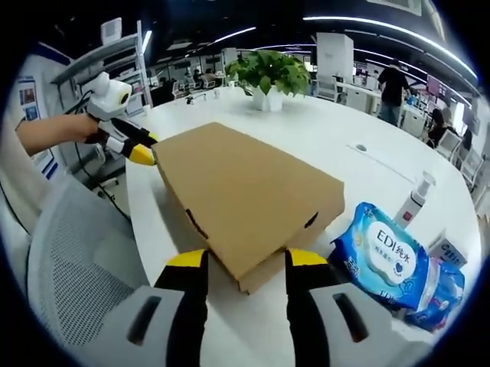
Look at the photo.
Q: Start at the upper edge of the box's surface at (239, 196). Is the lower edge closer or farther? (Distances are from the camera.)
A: closer
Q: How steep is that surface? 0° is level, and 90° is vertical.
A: 2°
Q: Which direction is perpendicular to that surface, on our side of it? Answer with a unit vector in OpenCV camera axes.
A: [-0.05, -0.75, -0.66]
